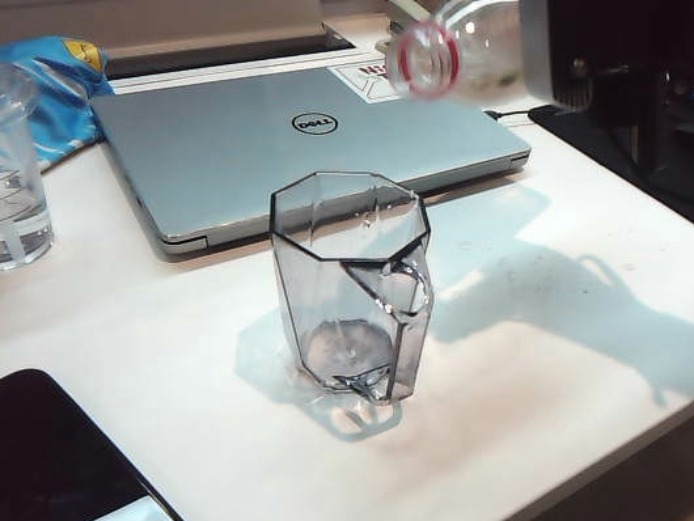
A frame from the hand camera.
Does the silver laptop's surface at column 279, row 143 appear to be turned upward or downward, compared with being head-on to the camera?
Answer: Up
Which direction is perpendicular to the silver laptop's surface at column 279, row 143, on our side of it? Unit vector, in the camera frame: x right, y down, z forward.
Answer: (0.02, -0.78, -0.63)
